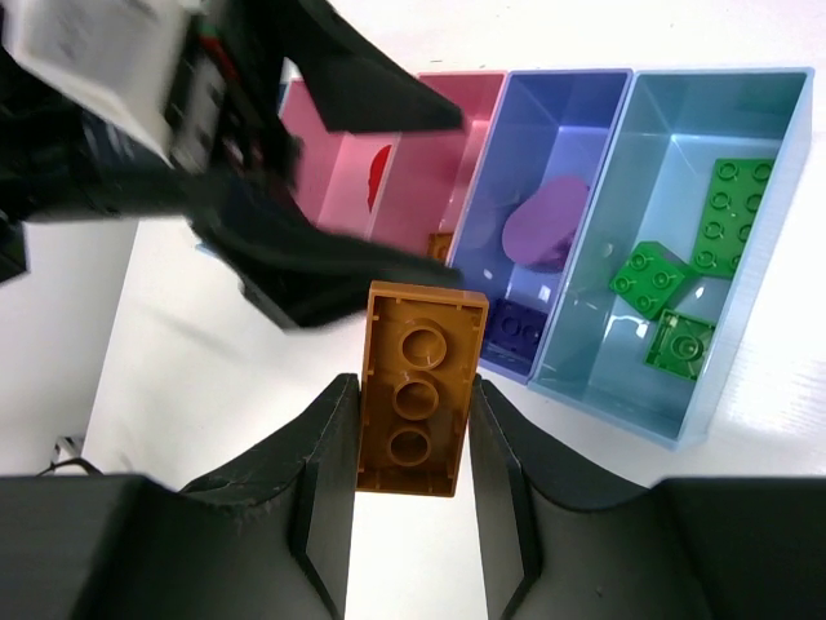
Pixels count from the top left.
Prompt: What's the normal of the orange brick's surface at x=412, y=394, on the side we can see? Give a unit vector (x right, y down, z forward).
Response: x=0.03, y=0.26, z=-0.96

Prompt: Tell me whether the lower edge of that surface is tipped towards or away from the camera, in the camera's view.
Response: Away from the camera.

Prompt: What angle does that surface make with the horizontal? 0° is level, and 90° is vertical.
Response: 48°.

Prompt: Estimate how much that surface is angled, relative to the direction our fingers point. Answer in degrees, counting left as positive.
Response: -3

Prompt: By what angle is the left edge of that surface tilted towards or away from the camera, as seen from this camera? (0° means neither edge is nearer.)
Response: Towards the camera by 2°.

